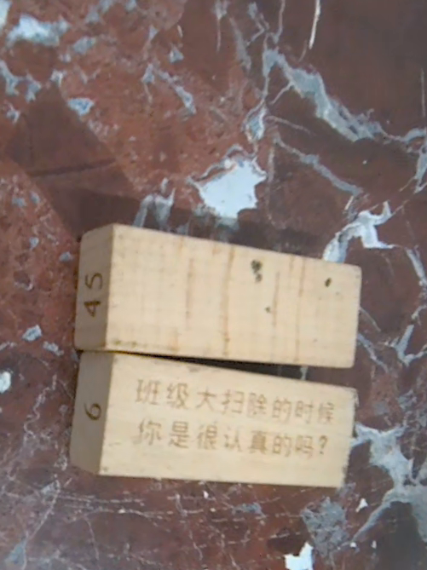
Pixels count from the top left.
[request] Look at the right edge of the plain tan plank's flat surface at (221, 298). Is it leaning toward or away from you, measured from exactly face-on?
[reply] away
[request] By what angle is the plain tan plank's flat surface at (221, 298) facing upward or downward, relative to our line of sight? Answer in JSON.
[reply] {"direction": "up", "degrees": 3}
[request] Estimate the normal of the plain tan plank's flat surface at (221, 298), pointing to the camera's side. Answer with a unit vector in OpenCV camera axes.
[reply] x=0.67, y=-0.05, z=-0.74
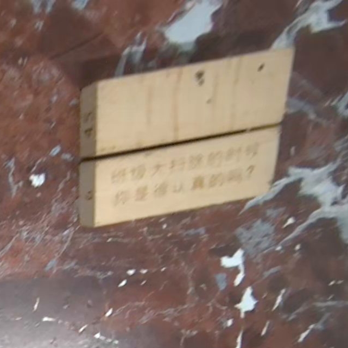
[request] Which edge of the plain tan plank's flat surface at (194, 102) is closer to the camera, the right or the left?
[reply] left
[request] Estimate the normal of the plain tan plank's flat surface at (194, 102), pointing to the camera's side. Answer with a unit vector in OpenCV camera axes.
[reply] x=0.59, y=0.04, z=-0.81
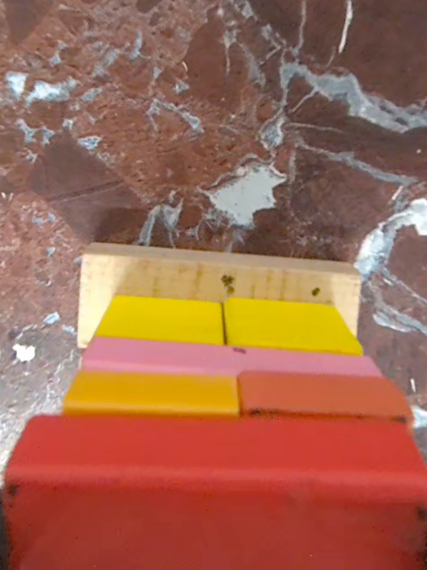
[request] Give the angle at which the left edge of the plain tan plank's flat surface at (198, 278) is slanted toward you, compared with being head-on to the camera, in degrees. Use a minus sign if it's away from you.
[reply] -1
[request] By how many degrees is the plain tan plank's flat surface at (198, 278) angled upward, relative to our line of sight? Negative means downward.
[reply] -12
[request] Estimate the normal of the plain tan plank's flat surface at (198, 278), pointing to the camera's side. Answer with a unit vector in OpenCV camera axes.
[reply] x=0.01, y=0.22, z=-0.98
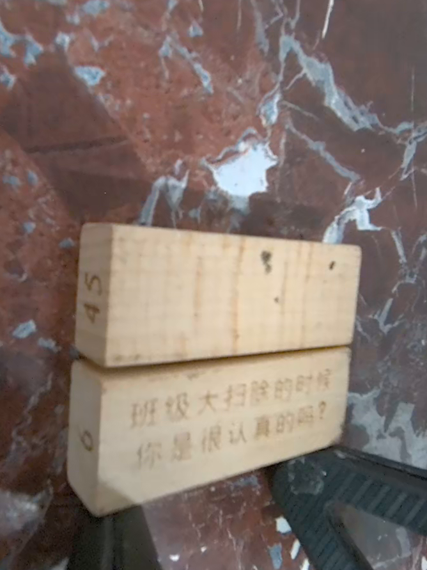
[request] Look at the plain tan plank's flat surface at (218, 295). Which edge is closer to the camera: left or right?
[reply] left
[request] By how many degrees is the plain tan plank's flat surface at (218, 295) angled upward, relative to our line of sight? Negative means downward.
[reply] -10
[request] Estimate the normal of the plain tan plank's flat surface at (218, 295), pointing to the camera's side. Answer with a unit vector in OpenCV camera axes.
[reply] x=0.66, y=0.11, z=-0.74
